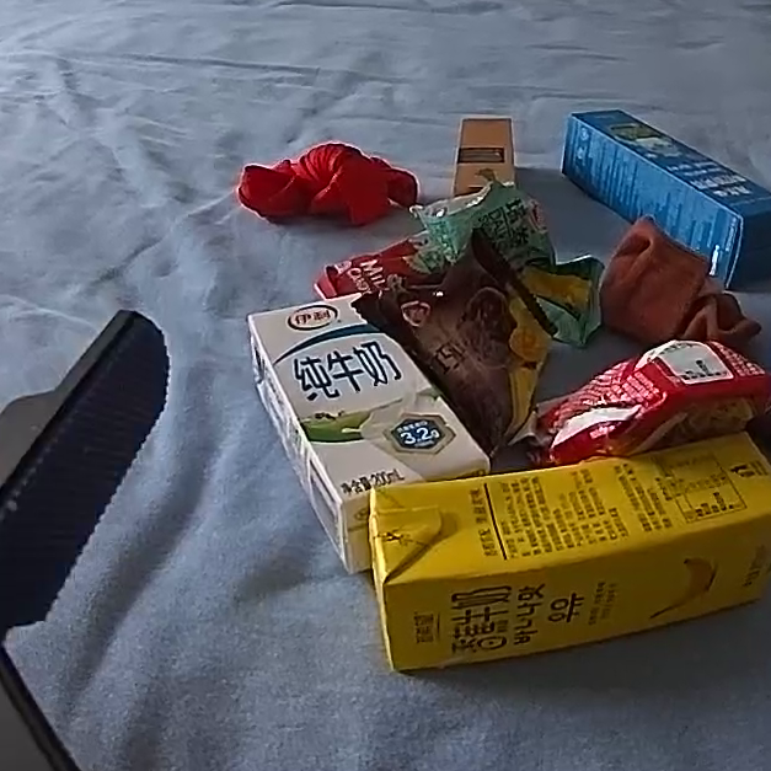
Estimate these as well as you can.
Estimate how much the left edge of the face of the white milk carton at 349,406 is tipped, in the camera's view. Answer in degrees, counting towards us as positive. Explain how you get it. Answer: Normal (right, down, forward): x=0.00, y=-0.76, z=-0.65
Result: -2
